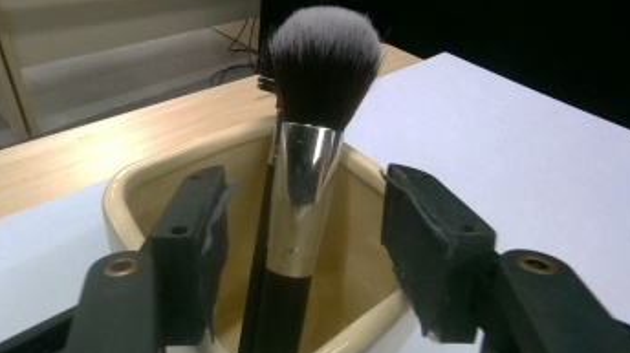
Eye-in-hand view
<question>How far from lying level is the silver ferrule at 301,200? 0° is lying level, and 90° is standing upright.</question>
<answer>61 degrees</answer>
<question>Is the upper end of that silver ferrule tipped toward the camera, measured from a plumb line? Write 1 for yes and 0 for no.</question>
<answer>0</answer>
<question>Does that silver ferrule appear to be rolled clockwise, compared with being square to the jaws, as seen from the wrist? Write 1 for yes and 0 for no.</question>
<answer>1</answer>
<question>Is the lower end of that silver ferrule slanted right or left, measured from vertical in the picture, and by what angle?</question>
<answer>left by 9 degrees</answer>
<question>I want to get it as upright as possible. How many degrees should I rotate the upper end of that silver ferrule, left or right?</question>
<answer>turn it right by 3 degrees</answer>
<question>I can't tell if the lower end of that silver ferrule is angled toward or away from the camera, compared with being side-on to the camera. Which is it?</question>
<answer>away from the camera</answer>
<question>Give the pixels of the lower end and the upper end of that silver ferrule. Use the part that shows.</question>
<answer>288,275 and 313,126</answer>
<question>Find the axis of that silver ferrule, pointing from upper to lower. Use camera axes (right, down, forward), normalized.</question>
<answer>(-0.16, 0.97, 0.17)</answer>
